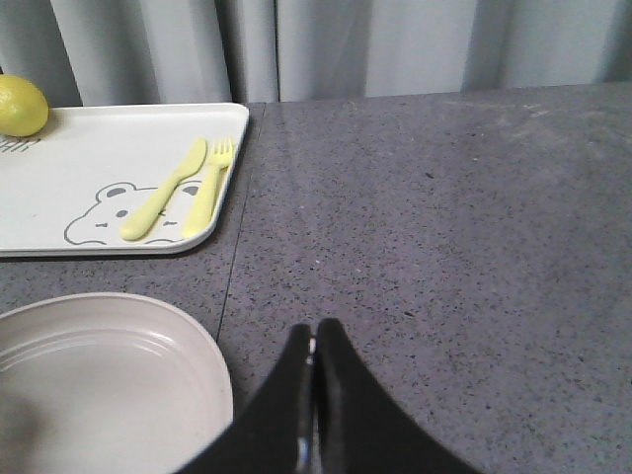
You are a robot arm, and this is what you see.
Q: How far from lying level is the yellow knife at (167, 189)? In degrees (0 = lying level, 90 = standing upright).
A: 1°
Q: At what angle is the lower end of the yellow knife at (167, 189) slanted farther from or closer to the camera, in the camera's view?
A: closer by 48°
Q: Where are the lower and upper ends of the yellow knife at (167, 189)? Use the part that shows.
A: (124, 239) and (208, 142)
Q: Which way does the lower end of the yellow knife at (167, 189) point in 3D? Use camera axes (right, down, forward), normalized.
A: [-0.20, 0.59, -0.78]
